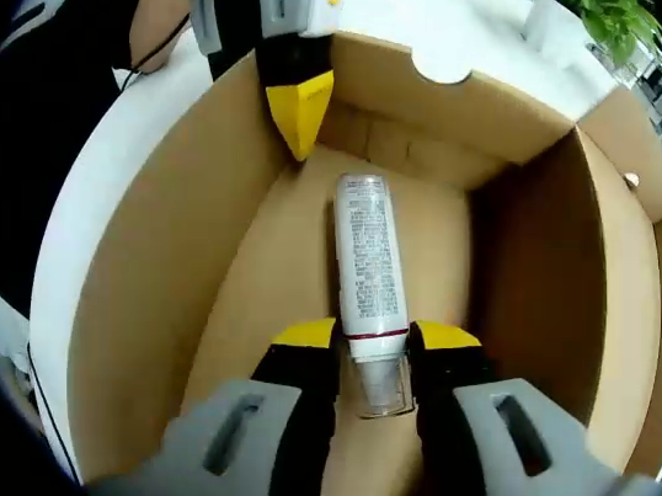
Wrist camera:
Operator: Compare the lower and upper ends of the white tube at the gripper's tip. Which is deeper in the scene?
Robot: the upper end
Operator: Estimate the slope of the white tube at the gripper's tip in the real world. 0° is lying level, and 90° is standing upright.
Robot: 1°
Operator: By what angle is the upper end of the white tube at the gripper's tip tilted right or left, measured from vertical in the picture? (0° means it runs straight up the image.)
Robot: left by 6°
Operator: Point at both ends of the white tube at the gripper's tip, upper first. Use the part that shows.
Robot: 361,173 and 385,415
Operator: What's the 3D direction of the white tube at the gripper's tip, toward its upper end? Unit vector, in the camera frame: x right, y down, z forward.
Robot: (-0.04, -0.94, 0.33)
